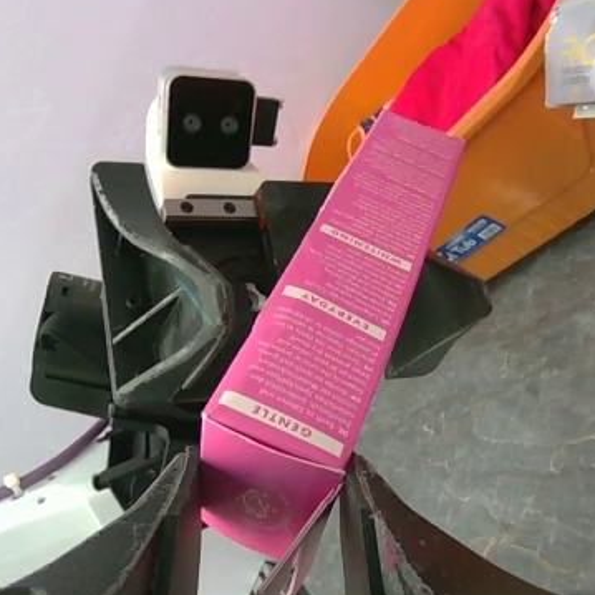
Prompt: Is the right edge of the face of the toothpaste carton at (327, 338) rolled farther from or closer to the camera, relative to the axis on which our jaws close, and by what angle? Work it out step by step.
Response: Normal (right, down, forward): x=0.15, y=-0.68, z=-0.72
Line between the fingertips: x=1.00, y=0.00, z=0.03
Result: farther by 8°

